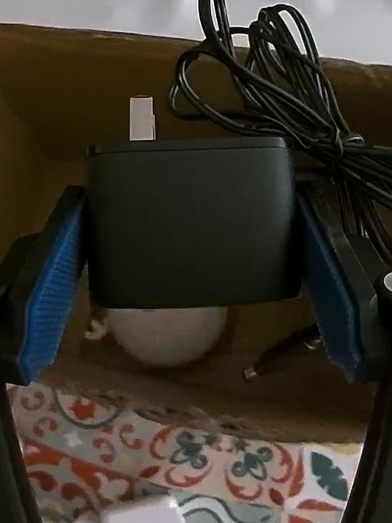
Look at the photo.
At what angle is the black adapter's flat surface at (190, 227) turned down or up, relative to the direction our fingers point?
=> up by 32 degrees
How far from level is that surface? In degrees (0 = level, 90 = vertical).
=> 22 degrees
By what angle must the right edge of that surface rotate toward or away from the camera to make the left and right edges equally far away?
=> turn it toward the camera by 1 degree
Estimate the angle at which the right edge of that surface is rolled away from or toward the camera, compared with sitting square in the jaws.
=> 0 degrees
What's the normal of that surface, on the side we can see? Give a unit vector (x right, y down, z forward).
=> (0.02, 0.11, -0.99)
